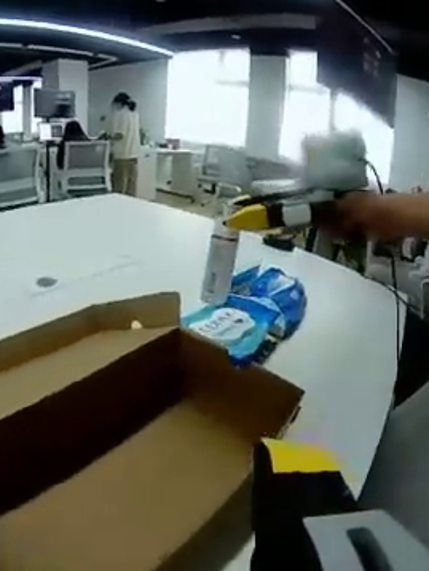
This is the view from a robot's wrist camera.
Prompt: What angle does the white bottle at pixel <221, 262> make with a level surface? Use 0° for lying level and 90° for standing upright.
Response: 83°

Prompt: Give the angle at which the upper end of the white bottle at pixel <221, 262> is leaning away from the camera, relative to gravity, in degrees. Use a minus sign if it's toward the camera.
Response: 7

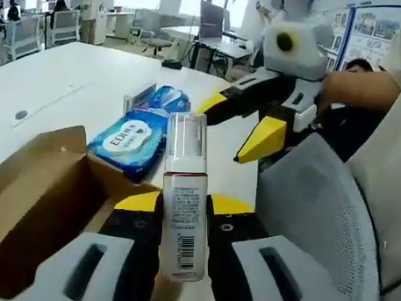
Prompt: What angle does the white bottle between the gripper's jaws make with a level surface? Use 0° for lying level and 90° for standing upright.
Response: 37°

